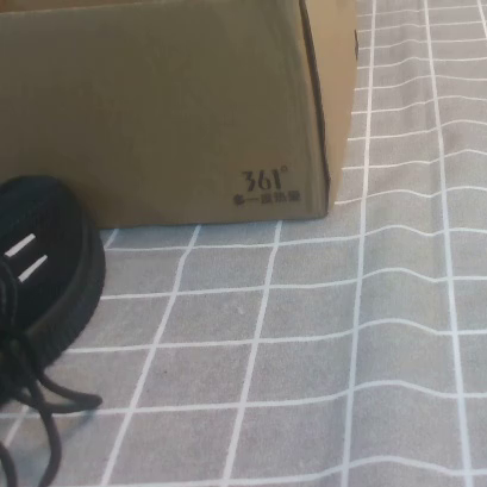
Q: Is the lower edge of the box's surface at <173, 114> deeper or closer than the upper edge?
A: deeper
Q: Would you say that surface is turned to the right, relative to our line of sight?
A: no
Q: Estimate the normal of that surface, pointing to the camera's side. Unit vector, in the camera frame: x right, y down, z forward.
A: (-0.11, 0.63, -0.77)
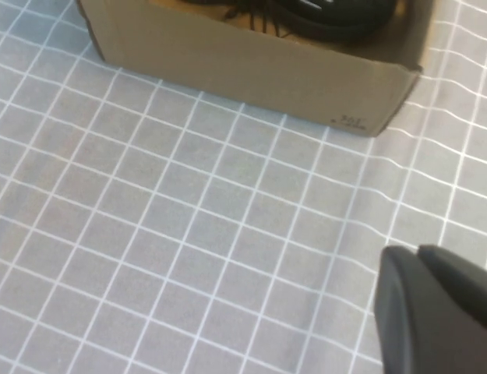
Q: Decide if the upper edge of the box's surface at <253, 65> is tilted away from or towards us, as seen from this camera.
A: towards us
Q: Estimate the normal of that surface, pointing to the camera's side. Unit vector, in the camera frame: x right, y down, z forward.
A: (-0.31, 0.90, -0.30)
